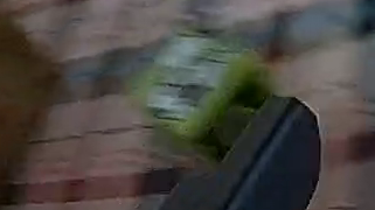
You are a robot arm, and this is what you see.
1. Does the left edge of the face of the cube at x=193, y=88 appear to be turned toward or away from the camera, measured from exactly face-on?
Away.
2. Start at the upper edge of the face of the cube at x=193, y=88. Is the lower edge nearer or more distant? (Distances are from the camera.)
Nearer.
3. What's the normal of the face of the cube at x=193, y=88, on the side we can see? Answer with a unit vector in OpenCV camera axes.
[-0.52, -0.57, -0.64]
